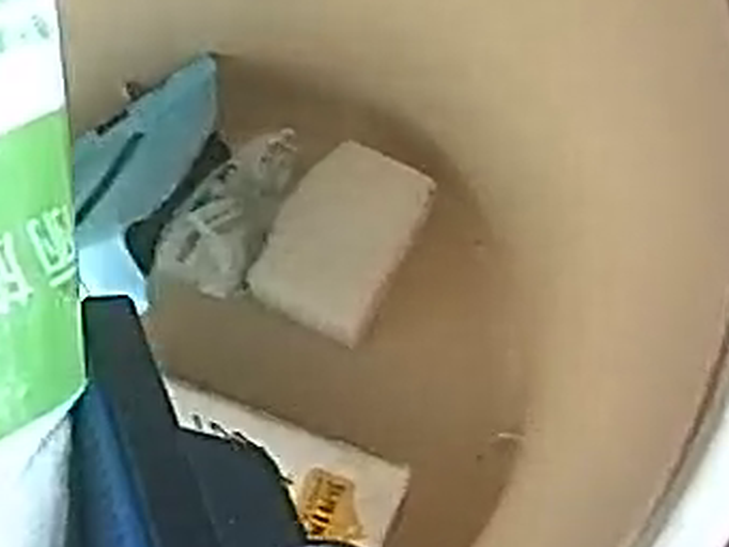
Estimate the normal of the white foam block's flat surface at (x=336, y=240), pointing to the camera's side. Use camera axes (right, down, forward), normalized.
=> [0.01, -0.14, -0.99]
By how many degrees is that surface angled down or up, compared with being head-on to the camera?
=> Up by 9°.
